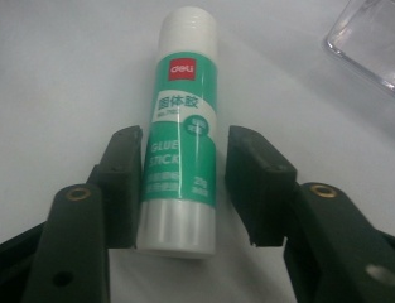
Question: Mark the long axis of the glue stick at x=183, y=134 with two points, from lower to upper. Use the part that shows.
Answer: x=178, y=256 and x=187, y=6

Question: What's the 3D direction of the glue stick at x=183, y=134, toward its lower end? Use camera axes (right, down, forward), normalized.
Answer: x=-0.01, y=0.93, z=-0.37

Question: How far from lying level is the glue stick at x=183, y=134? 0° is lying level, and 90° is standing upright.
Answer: 3°.

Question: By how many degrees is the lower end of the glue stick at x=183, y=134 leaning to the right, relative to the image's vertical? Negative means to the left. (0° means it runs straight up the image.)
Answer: -2

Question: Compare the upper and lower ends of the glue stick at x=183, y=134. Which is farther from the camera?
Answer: The upper end.

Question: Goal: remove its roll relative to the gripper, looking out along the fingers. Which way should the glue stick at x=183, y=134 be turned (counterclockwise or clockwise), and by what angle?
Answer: Turn it 4° counterclockwise.

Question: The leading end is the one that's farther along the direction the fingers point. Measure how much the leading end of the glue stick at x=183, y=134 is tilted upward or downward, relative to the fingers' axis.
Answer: 50° upward.

